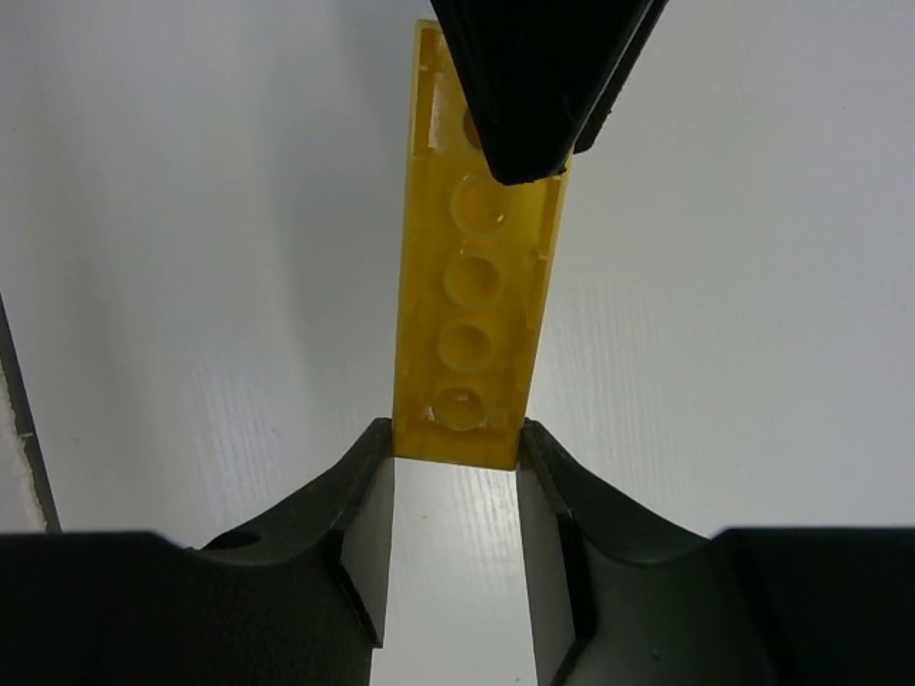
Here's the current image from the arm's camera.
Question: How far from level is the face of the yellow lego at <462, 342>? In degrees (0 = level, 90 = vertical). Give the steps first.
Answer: Normal (right, down, forward): x=-0.12, y=0.39, z=-0.91
Up: x=0.05, y=0.10, z=-0.99
Result: 20 deg

